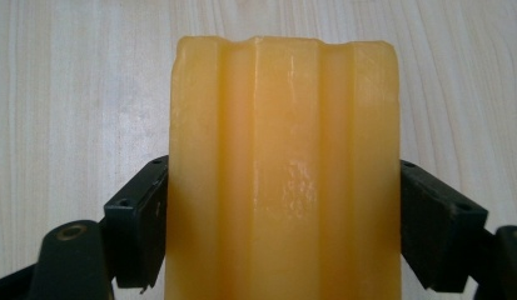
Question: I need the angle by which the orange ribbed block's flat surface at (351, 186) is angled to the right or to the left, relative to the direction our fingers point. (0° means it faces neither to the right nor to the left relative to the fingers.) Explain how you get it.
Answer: Normal (right, down, forward): x=0.01, y=-0.09, z=-1.00
Fingers: x=-0.03, y=-0.31, z=0.95
Result: to the left by 2 deg

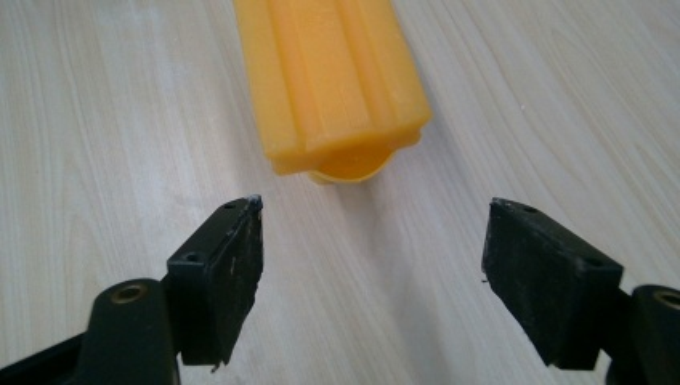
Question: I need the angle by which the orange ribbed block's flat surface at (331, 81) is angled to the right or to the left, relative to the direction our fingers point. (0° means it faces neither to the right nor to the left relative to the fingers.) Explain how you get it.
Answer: Normal (right, down, forward): x=0.02, y=-0.28, z=-0.96
Fingers: x=-0.01, y=-0.31, z=0.95
Result: to the right by 1 deg

